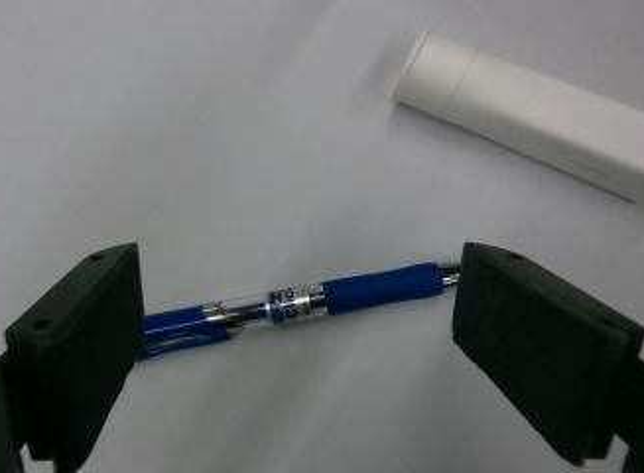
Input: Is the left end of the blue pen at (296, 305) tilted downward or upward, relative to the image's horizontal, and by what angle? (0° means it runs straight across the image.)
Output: down by 11°
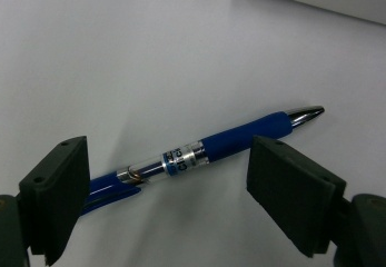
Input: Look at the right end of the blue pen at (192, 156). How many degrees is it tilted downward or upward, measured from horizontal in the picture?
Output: up by 21°
